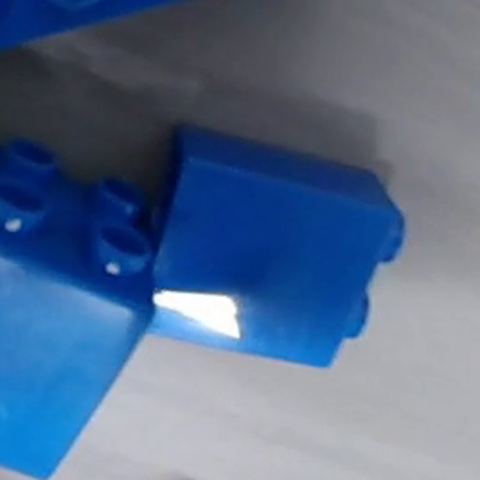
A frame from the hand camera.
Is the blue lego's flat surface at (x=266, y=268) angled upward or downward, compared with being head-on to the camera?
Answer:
Down.
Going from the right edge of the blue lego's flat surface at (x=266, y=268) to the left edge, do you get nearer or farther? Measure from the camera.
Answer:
Nearer.
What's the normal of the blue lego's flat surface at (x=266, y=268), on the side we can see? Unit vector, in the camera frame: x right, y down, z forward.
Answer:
[0.14, 0.46, -0.88]
